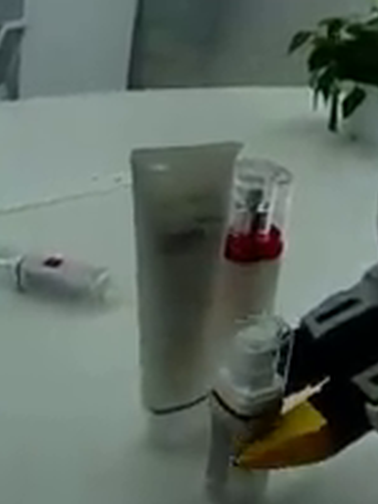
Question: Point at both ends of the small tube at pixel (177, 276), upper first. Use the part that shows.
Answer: (185, 140) and (175, 412)

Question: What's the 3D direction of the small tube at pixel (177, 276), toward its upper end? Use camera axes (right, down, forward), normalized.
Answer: x=0.05, y=-0.91, z=-0.41

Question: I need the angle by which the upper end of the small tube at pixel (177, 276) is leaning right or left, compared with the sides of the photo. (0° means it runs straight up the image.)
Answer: 2 degrees right

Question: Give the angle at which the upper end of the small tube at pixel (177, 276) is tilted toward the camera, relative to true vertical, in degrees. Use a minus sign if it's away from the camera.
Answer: -3

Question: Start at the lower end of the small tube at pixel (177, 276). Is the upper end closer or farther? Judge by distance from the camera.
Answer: Closer

